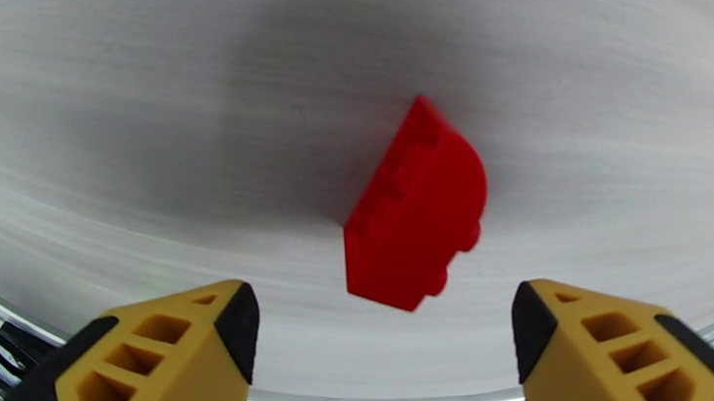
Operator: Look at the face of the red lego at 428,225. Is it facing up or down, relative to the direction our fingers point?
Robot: up
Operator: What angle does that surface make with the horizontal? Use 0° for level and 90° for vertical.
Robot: 4°
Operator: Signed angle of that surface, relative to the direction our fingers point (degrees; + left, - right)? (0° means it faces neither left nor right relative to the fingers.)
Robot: -2
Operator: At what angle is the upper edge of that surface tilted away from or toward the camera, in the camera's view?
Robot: toward by 29°
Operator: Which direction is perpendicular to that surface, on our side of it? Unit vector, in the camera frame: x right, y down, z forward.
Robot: x=0.00, y=0.43, z=-0.90
